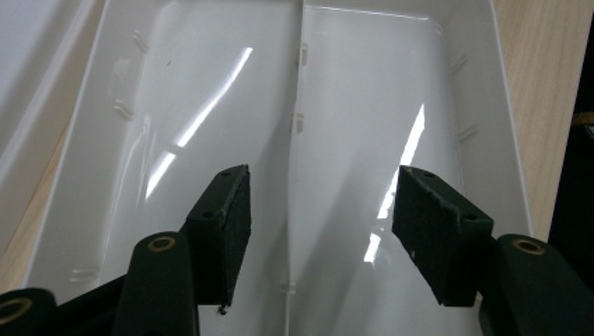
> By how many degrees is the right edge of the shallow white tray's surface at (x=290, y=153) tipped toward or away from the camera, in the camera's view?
away from the camera by 1°
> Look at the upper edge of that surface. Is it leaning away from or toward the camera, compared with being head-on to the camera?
away from the camera
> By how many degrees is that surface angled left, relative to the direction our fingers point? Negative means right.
-2
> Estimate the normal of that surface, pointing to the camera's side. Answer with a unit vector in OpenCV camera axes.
x=0.04, y=-0.28, z=-0.96
